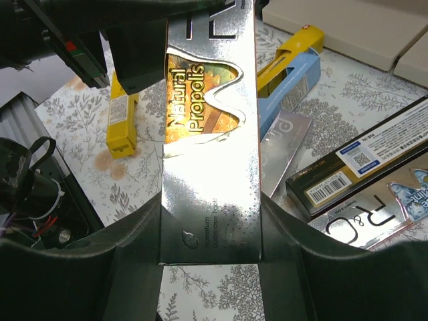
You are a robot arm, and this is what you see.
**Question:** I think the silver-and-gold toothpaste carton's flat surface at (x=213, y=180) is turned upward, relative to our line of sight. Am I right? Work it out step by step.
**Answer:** Normal (right, down, forward): x=-0.03, y=-0.23, z=-0.97
Result: Yes.

